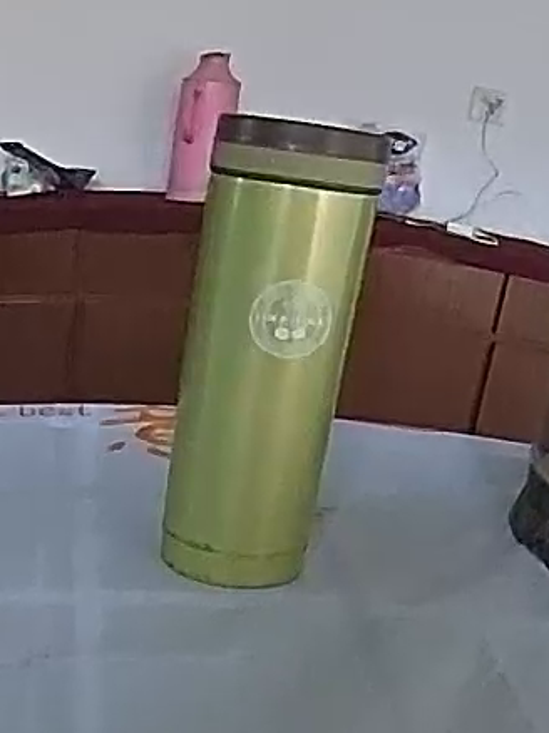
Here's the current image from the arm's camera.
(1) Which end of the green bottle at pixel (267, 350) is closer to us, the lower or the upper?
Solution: the upper end
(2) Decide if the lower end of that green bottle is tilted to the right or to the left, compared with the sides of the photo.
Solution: to the left
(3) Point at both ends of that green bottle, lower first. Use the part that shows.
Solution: (227, 590) and (311, 117)
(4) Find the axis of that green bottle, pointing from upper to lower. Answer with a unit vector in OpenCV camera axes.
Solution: x=-0.16, y=0.96, z=0.22
